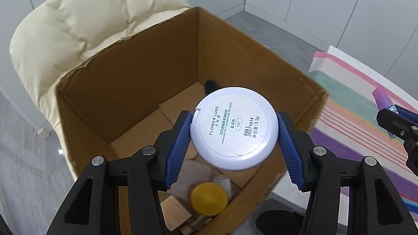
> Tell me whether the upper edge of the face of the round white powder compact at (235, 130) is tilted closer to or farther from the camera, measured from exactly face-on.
farther from the camera
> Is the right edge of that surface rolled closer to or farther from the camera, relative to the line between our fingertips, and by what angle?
2° closer to the camera
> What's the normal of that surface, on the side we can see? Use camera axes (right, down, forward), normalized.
x=-0.13, y=-0.32, z=-0.94
